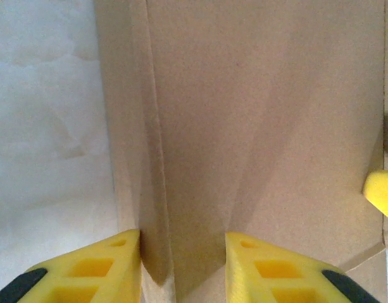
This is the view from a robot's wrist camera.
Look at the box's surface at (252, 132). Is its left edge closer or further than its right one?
closer
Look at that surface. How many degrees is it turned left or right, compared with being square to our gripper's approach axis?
32° right
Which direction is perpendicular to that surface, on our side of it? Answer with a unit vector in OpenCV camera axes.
x=0.54, y=0.04, z=-0.84
